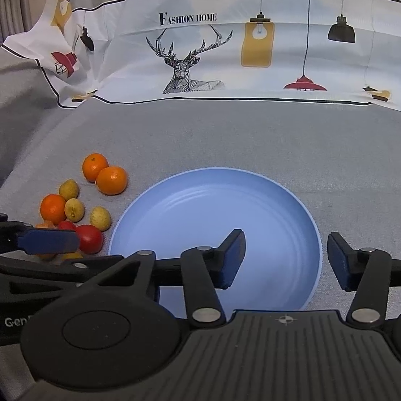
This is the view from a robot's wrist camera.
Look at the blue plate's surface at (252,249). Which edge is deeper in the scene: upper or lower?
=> upper
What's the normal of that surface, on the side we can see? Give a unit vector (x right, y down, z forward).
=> (-0.17, -0.61, -0.77)
